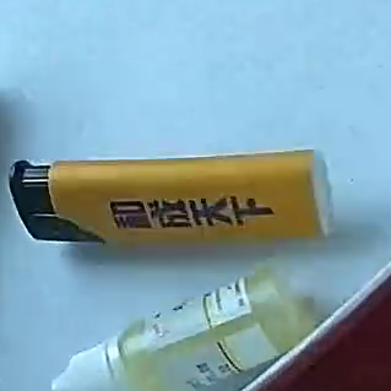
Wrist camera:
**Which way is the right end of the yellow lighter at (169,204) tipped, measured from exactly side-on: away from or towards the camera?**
towards

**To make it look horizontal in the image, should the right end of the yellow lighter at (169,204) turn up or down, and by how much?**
turn it down by 2 degrees

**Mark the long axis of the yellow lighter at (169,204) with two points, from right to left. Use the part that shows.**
(327,194) and (10,204)

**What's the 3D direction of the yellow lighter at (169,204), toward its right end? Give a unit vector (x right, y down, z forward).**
(0.95, -0.04, -0.31)

